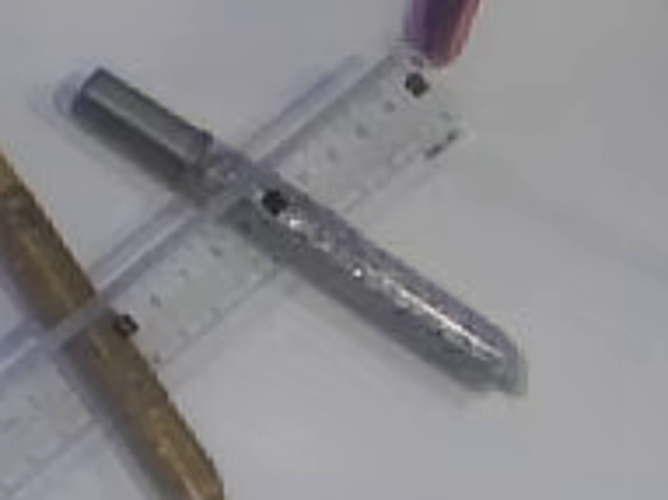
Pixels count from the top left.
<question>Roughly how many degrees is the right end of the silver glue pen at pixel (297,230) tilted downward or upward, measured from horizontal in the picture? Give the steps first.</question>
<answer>Ends: right (527,385); left (81,85)
Result: Down by 34°</answer>
